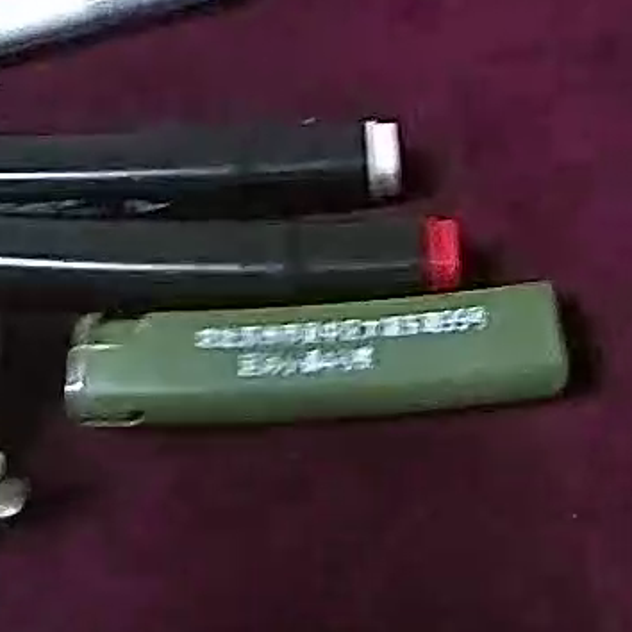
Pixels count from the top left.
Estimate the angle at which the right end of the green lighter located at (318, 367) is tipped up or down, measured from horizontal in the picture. 5° up.
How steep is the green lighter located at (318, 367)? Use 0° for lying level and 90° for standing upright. 1°.
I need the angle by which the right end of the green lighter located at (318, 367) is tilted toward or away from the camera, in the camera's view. 4° toward.
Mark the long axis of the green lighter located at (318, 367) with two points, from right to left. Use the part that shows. (569, 333) and (64, 380)
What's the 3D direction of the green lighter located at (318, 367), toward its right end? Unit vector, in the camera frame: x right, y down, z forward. x=0.99, y=-0.09, z=-0.06
